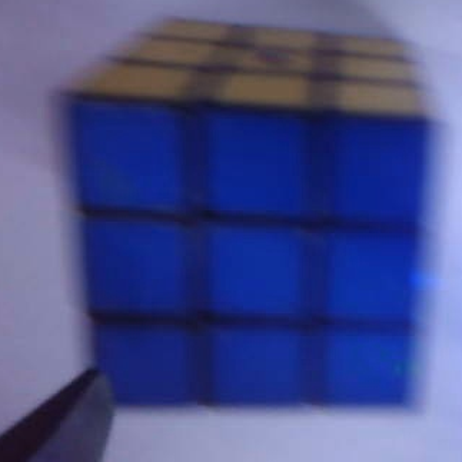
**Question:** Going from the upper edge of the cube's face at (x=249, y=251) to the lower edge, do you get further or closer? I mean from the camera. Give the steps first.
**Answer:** Normal (right, down, forward): [-0.15, 0.47, -0.87]
Result: Further

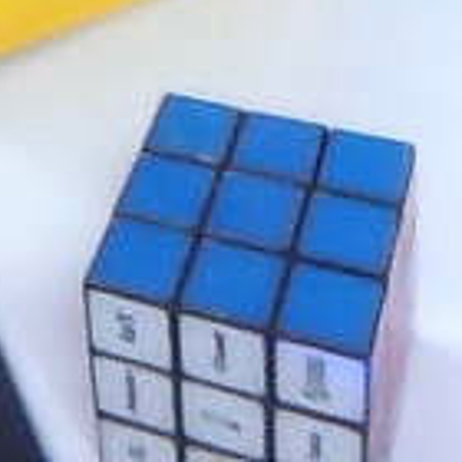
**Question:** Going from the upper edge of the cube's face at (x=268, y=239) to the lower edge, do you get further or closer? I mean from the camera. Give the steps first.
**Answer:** Normal (right, down, forward): [-0.02, -0.68, -0.73]
Result: Closer

